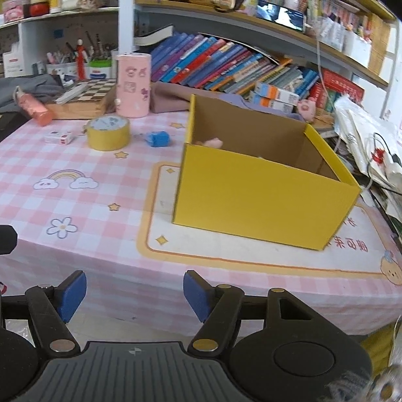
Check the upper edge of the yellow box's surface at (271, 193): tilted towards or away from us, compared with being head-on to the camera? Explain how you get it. Normal (right, down, forward): x=0.01, y=0.63, z=-0.78
Result: towards us
